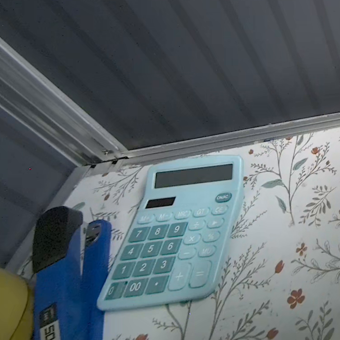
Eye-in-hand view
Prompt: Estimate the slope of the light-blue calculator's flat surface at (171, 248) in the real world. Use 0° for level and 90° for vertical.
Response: 8 deg

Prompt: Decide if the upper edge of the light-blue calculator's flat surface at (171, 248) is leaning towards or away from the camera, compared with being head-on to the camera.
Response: away

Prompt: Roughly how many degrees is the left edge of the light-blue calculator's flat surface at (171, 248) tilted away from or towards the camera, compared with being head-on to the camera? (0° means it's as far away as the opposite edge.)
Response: away by 35 deg

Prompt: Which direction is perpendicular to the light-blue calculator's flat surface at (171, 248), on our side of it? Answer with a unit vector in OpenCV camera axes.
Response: (-0.54, -0.47, -0.70)

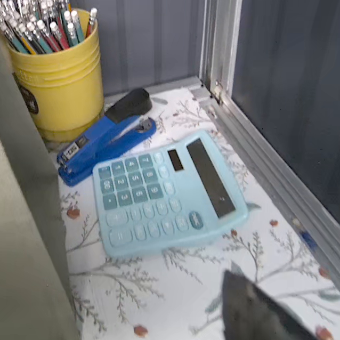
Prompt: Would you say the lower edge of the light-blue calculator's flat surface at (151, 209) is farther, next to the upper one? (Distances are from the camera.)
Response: no

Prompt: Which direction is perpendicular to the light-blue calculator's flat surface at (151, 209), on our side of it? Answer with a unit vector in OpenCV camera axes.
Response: (-0.10, -0.63, -0.77)

